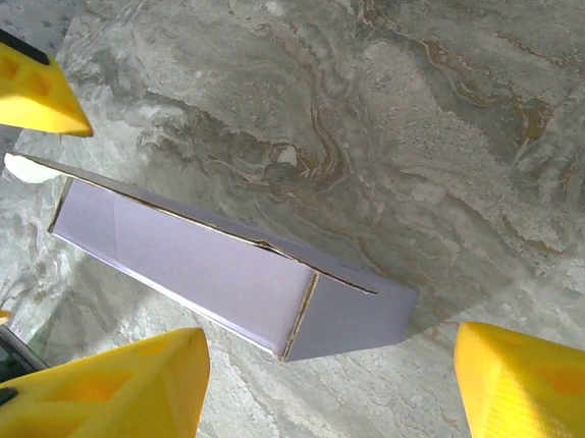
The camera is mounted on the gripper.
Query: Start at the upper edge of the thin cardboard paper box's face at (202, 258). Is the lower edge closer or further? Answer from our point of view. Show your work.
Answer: Normal (right, down, forward): (-0.52, -0.20, -0.83)
Result: Closer
